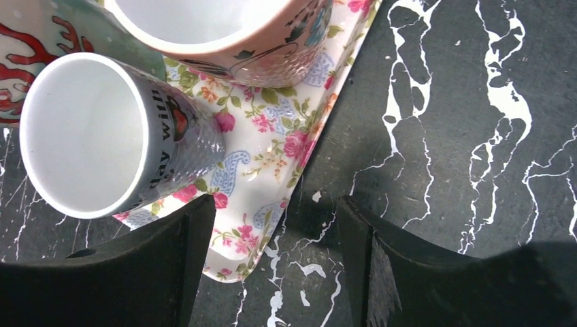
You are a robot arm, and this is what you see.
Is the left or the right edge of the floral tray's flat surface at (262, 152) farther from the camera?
Left
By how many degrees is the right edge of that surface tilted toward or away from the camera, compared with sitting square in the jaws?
14° toward
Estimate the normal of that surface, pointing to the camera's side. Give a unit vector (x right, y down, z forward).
[-0.23, 0.01, -0.97]
